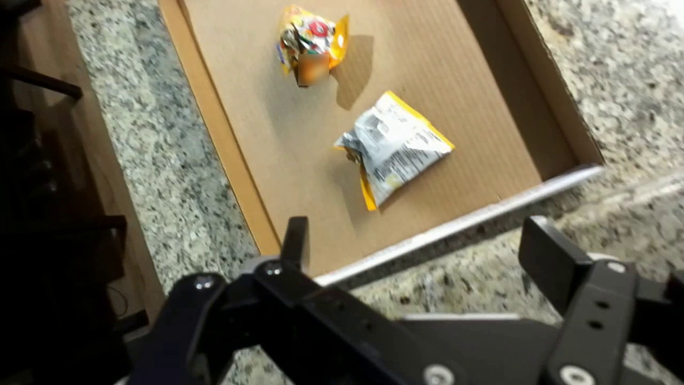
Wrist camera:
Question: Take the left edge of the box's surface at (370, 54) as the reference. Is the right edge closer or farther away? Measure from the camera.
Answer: closer

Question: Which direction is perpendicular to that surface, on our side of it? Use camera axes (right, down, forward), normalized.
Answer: (-0.20, -0.01, -0.98)

